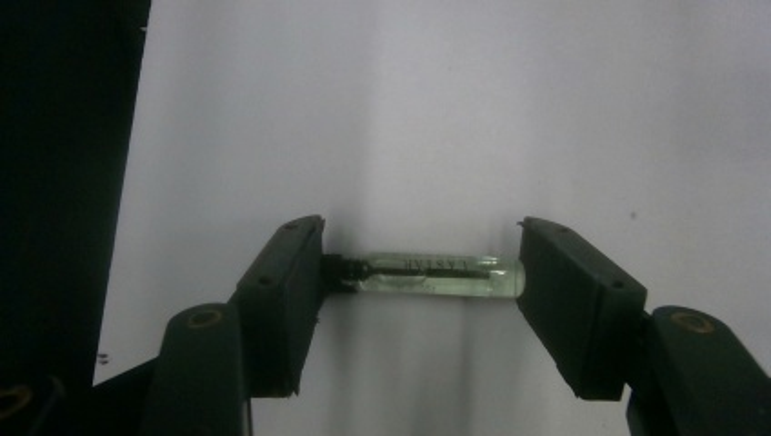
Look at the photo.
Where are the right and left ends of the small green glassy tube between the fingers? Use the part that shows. 524,278 and 343,272
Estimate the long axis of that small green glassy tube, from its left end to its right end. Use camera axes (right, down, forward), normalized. (1.00, 0.02, -0.07)
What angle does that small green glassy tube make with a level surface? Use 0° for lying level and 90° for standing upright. 2°
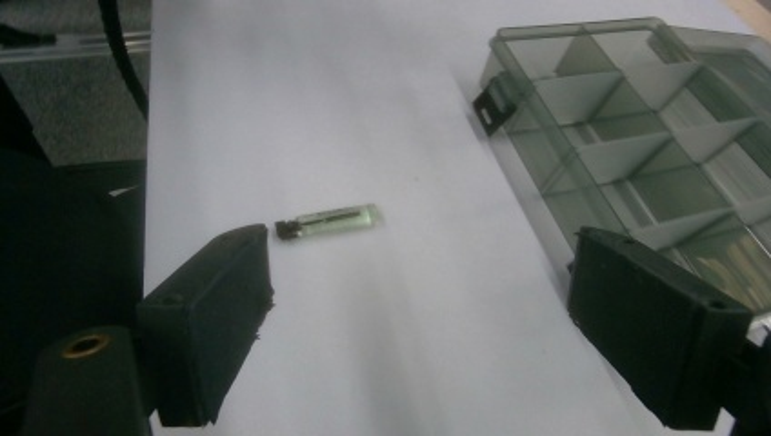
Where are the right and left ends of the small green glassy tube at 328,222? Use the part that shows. 379,213 and 276,230
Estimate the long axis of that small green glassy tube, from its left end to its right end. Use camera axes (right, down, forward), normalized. (0.95, -0.16, 0.27)
